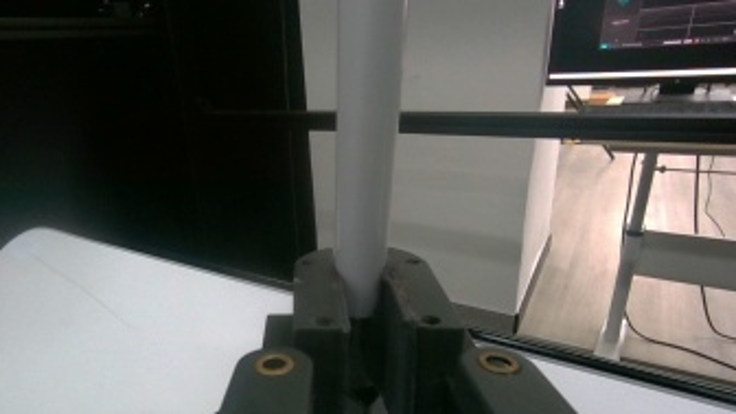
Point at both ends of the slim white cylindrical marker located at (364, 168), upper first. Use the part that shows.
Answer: (370, 0) and (359, 316)
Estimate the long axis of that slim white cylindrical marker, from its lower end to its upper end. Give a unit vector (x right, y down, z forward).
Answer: x=0.03, y=-0.93, z=-0.36
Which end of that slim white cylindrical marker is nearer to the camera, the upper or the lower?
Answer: upper
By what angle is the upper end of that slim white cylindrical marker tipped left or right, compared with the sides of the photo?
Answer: right by 2°
